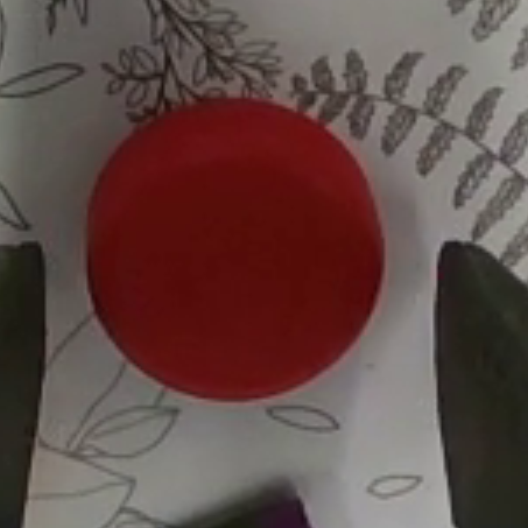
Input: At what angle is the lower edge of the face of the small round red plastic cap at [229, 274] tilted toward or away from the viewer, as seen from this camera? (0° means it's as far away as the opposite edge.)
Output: Away from the viewer by 22 degrees
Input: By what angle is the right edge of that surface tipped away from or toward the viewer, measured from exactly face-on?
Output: Away from the viewer by 3 degrees
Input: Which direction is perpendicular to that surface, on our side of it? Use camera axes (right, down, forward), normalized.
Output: x=0.07, y=0.37, z=-0.93
